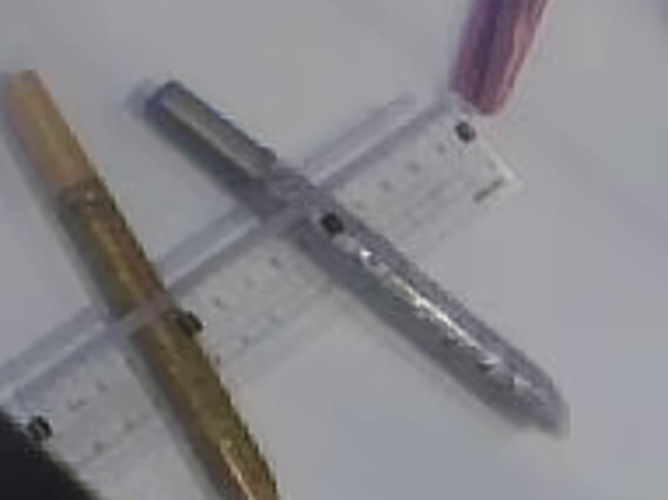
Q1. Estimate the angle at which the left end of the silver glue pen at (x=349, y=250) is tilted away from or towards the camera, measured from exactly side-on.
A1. 15° towards

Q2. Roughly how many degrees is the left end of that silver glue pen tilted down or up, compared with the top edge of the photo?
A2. 39° up

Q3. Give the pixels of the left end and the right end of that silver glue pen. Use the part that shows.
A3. (x=152, y=92) and (x=568, y=428)

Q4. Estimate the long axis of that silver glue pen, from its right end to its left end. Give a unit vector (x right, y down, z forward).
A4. (-0.73, -0.64, -0.24)

